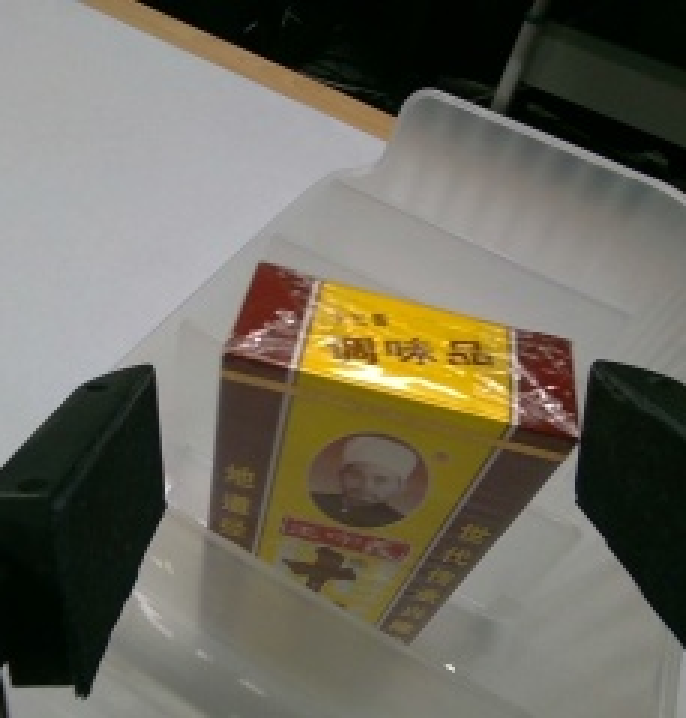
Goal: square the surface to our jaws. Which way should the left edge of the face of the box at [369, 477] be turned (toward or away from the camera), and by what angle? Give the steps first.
Normal (right, down, forward): x=-0.14, y=0.72, z=-0.68
Line between the fingertips: x=1.00, y=0.01, z=0.05
Result: turn it toward the camera by 10 deg
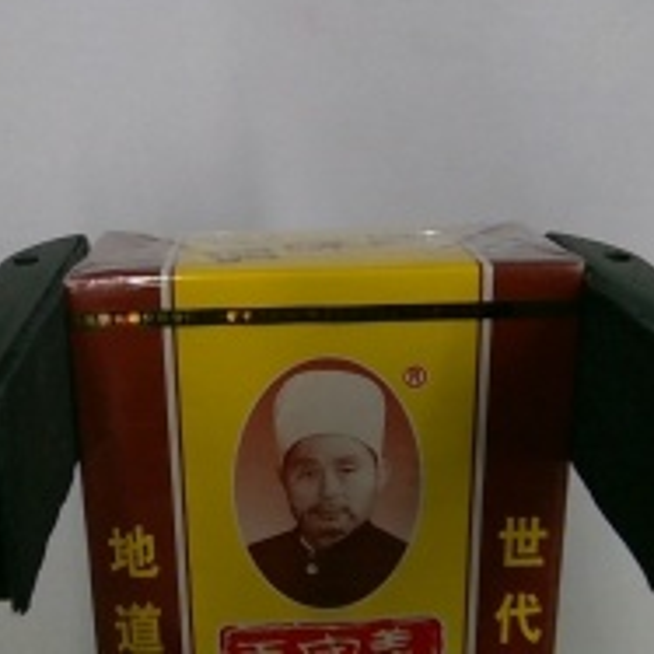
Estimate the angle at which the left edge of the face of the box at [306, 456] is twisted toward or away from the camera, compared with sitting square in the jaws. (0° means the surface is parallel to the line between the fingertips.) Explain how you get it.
Normal (right, down, forward): x=0.12, y=0.32, z=-0.94
Line between the fingertips: x=0.99, y=0.00, z=0.11
Result: toward by 1 deg
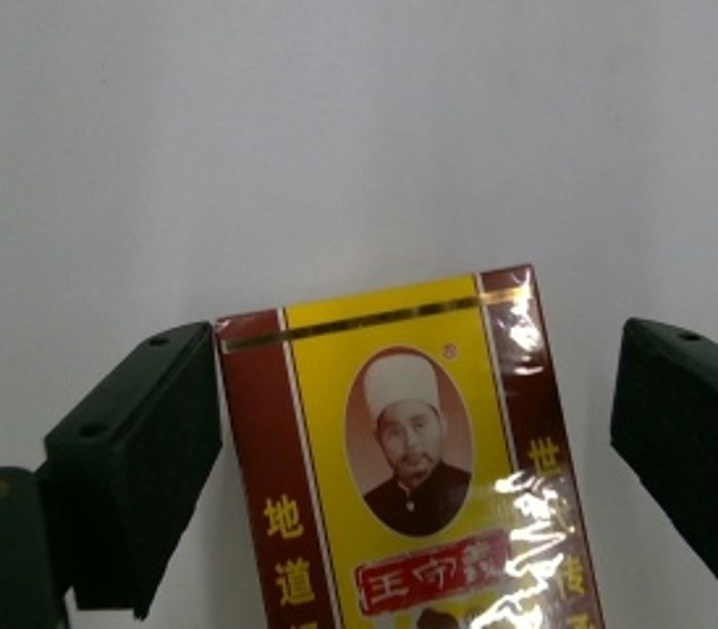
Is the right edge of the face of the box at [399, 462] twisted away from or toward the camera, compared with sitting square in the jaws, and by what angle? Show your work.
Normal (right, down, forward): x=0.10, y=-0.07, z=-0.99
Line between the fingertips: x=1.00, y=0.01, z=-0.01
Result: away by 7 deg
